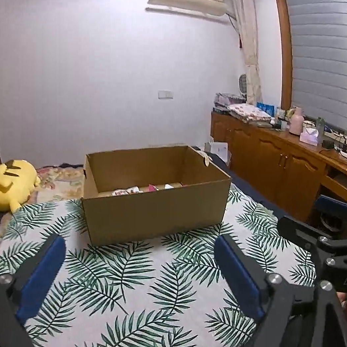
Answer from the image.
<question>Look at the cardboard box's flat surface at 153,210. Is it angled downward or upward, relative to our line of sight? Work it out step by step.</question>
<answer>Normal (right, down, forward): x=0.36, y=0.46, z=-0.81
Result: down</answer>
